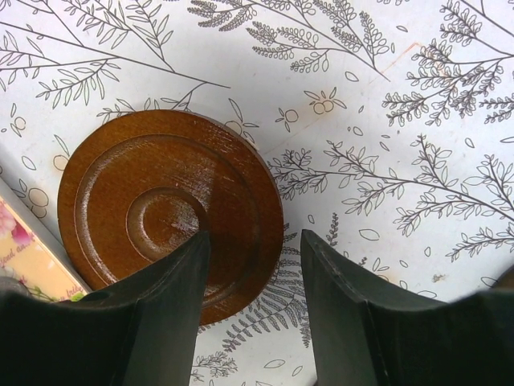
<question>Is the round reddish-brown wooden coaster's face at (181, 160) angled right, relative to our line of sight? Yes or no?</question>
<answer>No</answer>
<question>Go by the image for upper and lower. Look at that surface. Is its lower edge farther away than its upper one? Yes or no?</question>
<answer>Yes</answer>
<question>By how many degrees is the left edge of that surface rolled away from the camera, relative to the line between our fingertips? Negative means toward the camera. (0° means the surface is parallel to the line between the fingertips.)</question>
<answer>4</answer>
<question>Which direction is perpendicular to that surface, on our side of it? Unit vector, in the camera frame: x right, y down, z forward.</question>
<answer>[-0.07, 0.28, -0.96]</answer>
